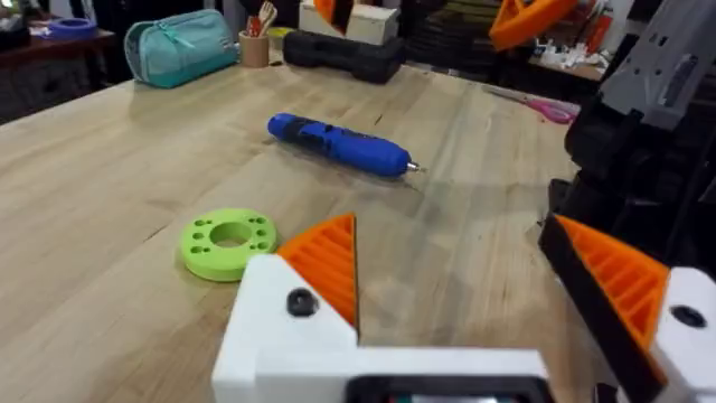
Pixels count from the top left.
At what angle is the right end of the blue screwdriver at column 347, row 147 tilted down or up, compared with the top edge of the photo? Down by 18°
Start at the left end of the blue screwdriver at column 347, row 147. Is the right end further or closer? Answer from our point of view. Closer
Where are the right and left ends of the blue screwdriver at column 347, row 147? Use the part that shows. column 423, row 171 and column 268, row 121
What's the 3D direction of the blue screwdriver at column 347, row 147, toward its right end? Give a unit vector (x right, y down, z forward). [0.90, 0.32, -0.30]
